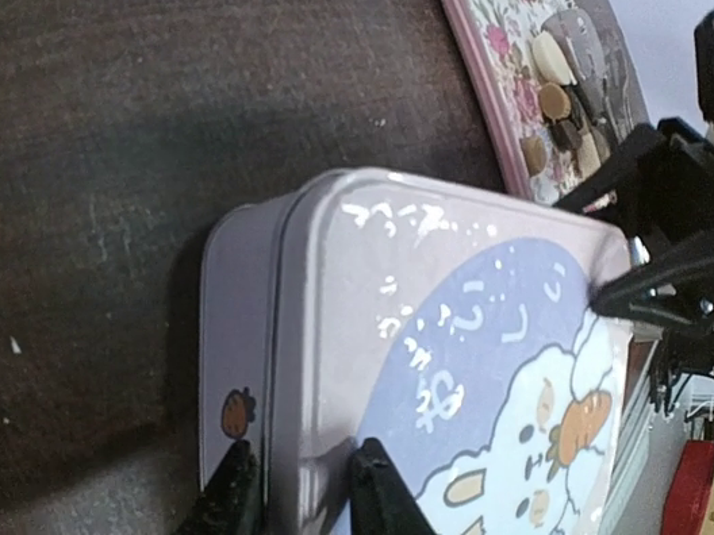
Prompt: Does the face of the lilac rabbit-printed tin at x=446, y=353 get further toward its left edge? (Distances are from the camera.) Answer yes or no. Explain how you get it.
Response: Normal (right, down, forward): [0.62, 0.00, -0.78]
Result: No

